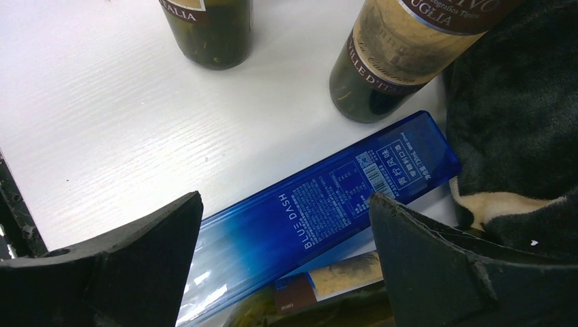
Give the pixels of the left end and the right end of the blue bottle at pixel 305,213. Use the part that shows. 165,300 and 440,129
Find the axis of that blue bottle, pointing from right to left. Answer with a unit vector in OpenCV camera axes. [-0.85, 0.50, -0.16]
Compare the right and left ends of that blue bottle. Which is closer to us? Left
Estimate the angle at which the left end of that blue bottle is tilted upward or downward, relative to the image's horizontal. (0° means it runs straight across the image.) 32° down
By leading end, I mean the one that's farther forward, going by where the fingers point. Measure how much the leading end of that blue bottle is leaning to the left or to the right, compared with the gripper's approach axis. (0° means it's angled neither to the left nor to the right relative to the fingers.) 60° right
